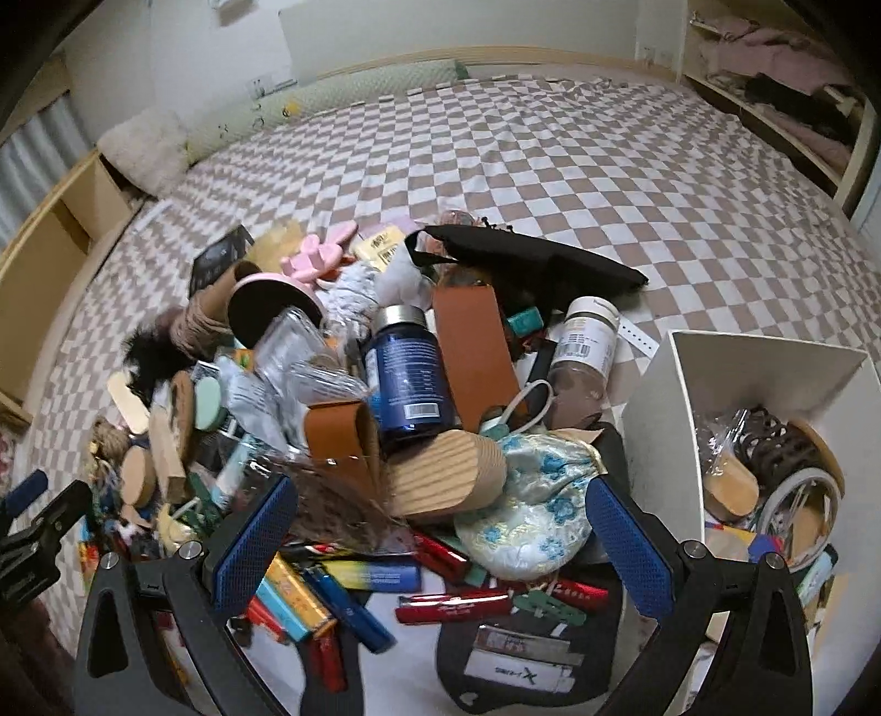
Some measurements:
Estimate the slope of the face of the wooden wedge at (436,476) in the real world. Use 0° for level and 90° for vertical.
39 degrees
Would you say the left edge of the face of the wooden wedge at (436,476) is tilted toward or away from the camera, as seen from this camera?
Away
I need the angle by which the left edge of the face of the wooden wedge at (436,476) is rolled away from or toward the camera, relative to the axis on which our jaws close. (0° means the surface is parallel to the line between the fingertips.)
Away by 46 degrees
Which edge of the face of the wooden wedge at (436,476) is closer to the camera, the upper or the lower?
Lower
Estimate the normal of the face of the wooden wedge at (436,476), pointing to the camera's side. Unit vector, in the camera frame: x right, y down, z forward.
(-0.73, -0.34, -0.60)
